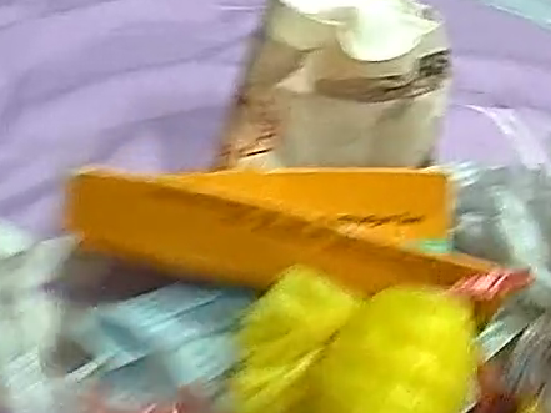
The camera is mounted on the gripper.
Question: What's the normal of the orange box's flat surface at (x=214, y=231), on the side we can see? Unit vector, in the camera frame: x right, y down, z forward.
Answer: x=-0.02, y=0.50, z=-0.87

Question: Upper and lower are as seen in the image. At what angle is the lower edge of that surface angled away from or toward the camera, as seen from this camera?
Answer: away by 32°

